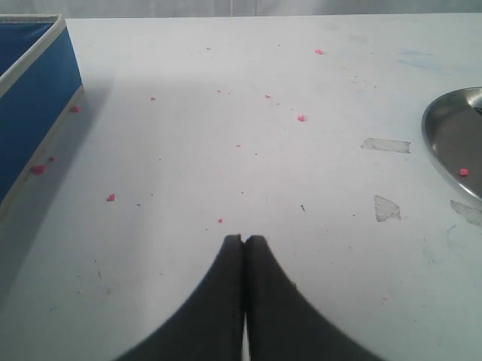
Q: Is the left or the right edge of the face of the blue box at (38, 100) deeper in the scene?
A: Right
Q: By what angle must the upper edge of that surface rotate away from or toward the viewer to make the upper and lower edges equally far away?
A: Turn it 4 degrees away from the viewer
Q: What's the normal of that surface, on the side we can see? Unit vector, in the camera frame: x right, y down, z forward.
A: x=1.00, y=0.05, z=0.07
